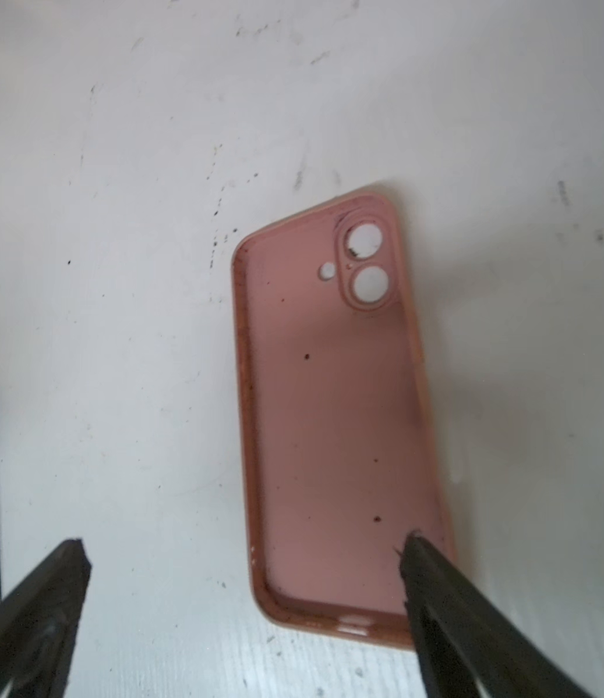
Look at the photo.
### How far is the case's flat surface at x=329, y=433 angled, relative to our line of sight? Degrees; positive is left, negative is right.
18

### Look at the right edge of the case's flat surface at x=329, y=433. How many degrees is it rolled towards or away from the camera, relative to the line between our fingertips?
Towards by 30°

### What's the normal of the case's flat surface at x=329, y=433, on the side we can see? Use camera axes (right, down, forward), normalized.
x=-0.36, y=-0.16, z=-0.92

